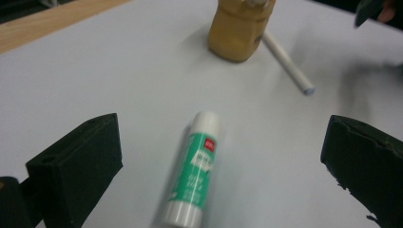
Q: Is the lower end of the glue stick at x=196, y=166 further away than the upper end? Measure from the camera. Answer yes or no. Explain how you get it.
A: Ends: lower x=179, y=227; upper x=210, y=112
Axis, upper to lower (right, down, forward): [-0.22, 0.72, -0.65]
Result: no
